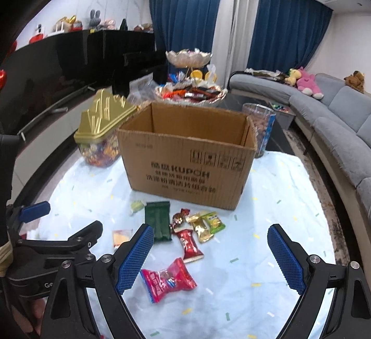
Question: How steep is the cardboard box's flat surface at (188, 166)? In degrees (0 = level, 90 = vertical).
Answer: 90°

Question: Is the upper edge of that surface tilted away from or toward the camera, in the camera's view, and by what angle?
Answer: toward by 41°

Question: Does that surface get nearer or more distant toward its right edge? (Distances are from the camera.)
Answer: nearer

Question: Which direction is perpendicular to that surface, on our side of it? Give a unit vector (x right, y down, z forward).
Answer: (-0.27, 0.65, -0.71)

